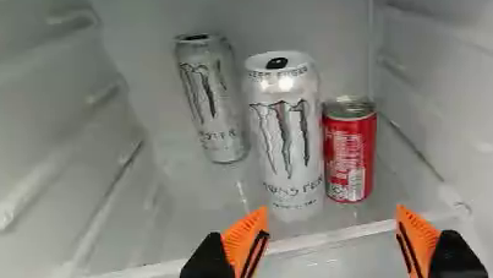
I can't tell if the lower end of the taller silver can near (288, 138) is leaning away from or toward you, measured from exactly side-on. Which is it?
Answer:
Away from me
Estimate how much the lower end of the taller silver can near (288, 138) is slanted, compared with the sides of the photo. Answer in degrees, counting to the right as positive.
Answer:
7
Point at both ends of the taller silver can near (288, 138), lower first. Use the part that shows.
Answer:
(299, 220) and (278, 51)
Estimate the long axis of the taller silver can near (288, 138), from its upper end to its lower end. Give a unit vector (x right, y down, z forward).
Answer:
[0.17, 0.89, 0.41]
